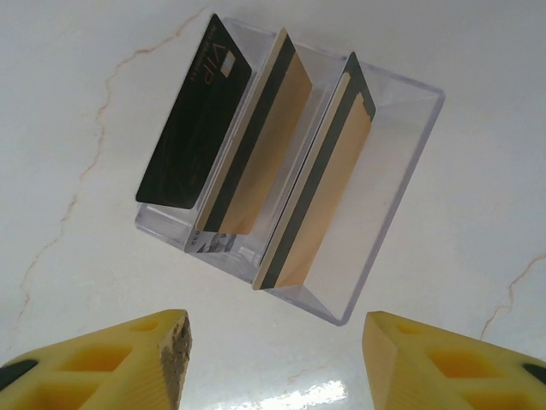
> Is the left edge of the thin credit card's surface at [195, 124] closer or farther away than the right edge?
closer
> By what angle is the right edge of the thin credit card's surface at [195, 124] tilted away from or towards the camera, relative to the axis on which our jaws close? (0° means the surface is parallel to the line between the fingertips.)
63 deg away
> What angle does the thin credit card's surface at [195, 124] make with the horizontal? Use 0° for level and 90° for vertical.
74 deg
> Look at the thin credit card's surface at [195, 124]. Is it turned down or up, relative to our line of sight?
down
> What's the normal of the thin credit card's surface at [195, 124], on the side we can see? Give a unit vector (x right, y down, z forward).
x=0.88, y=0.39, z=-0.27
